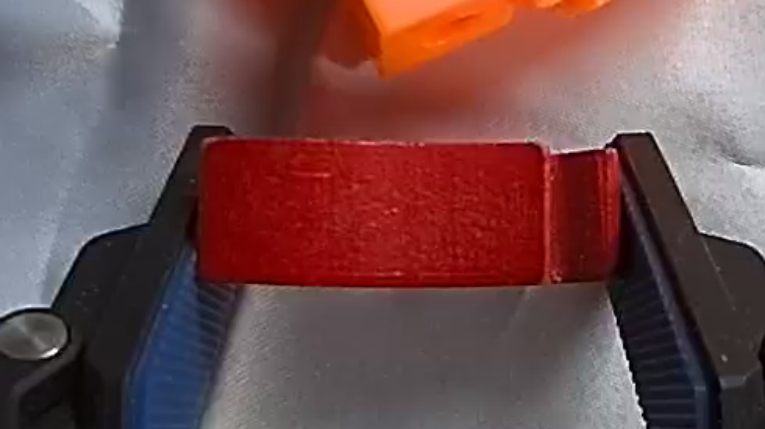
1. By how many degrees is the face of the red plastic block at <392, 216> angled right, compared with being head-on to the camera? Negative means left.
-4
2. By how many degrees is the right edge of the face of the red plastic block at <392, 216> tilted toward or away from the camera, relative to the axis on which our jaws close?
3° toward
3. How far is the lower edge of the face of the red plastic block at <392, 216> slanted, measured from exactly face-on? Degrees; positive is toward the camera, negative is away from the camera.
-3
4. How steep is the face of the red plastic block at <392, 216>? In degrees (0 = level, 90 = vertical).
8°
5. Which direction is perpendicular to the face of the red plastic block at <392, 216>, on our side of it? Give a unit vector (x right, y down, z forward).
x=-0.09, y=0.05, z=-1.00
